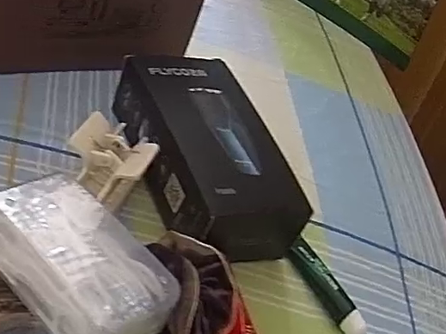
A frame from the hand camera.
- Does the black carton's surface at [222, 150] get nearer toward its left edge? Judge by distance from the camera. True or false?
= true
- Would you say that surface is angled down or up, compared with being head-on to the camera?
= up
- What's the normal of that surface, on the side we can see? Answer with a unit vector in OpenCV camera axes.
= x=0.42, y=-0.67, z=-0.61
